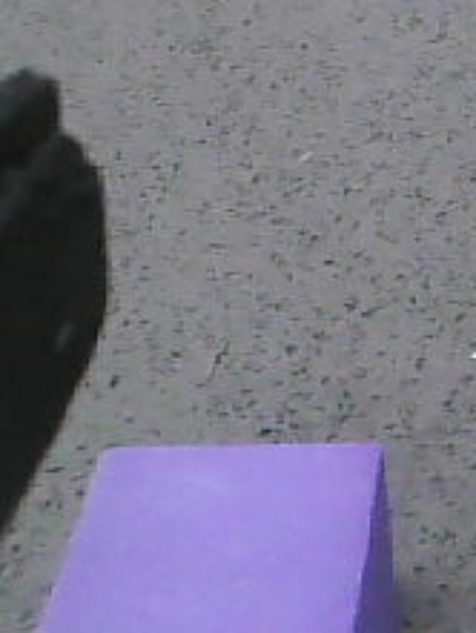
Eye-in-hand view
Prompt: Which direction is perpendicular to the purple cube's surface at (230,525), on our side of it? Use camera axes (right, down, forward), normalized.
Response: [-0.12, -0.72, -0.68]

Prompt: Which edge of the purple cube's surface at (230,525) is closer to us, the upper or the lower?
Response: Lower

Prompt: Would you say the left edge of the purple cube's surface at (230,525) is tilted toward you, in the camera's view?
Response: No

